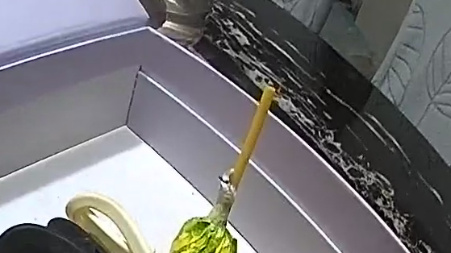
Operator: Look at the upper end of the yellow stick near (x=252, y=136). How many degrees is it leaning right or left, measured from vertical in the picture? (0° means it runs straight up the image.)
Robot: 22 degrees right
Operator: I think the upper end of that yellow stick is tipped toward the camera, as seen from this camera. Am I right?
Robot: yes
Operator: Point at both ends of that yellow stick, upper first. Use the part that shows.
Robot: (x=271, y=86) and (x=231, y=186)
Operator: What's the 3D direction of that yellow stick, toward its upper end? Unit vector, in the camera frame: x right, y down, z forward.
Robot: (0.38, -0.90, -0.23)
